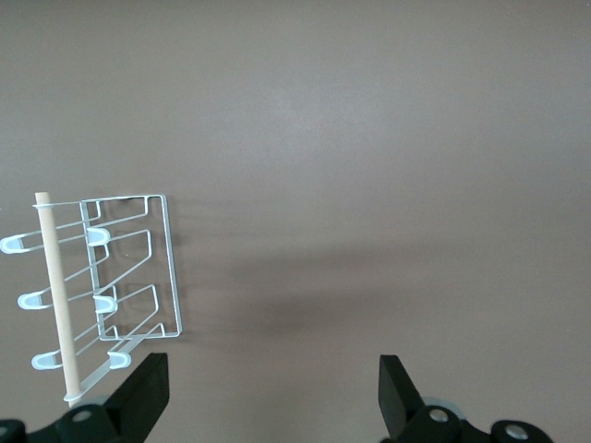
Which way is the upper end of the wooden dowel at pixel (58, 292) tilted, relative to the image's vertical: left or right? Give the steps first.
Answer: Ends: upper (43, 192); lower (75, 396)
Result: Left.
